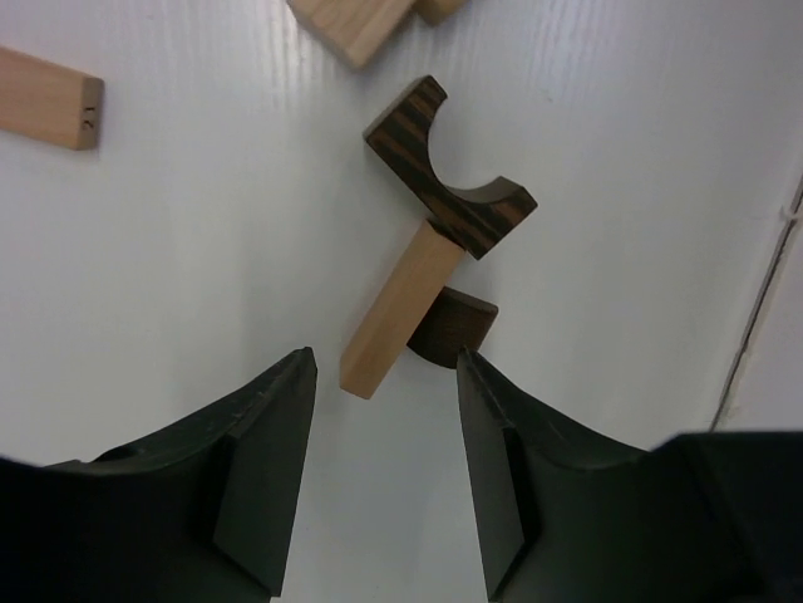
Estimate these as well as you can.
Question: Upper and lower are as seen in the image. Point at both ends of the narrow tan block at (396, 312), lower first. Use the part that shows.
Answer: (348, 392) and (445, 233)

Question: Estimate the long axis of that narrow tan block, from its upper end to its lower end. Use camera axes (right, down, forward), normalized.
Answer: [-0.50, 0.83, 0.26]

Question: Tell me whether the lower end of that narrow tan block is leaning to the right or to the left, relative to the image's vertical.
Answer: Left

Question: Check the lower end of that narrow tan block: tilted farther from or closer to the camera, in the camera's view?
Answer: Farther

